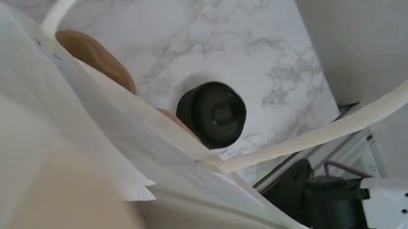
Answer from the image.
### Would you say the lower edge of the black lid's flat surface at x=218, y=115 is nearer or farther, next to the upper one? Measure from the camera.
Nearer.

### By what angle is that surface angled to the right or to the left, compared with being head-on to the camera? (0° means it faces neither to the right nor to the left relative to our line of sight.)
Right by 38°.

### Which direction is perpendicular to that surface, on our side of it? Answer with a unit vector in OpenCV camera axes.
(0.57, -0.13, -0.81)

